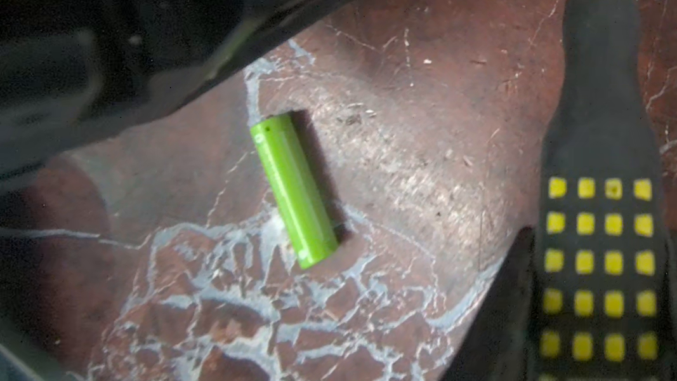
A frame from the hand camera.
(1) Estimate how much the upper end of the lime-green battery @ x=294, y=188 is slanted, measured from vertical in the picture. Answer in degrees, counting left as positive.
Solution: 21
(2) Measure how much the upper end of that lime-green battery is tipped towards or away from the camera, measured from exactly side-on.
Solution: 0 degrees.
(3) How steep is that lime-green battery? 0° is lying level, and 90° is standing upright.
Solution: 1 degree.
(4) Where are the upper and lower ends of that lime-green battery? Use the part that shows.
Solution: x=267, y=118 and x=321, y=260
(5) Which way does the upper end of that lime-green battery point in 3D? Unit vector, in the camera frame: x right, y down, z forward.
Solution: x=-0.42, y=-0.91, z=-0.03
